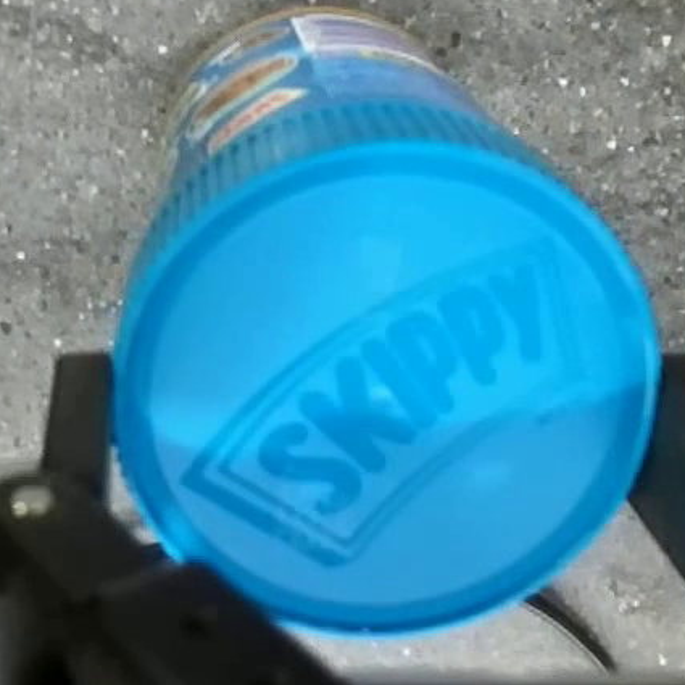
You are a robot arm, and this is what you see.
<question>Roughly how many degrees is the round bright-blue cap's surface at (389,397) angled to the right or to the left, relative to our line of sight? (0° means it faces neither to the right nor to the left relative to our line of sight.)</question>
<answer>8° right</answer>
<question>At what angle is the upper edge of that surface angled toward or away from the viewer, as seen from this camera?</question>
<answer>22° toward</answer>
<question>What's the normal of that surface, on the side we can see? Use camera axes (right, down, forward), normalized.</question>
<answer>[0.10, 0.32, -0.94]</answer>
